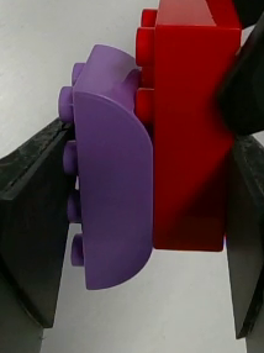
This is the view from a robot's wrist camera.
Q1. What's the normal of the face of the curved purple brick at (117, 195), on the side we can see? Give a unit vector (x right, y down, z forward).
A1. x=-0.05, y=0.56, z=-0.82

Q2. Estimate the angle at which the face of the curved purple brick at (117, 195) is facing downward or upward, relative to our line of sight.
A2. 37 degrees downward

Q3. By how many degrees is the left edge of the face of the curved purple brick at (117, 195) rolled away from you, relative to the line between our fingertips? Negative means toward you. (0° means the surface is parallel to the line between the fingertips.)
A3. -1

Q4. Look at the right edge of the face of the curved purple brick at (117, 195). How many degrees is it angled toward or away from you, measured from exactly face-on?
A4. 5 degrees toward me

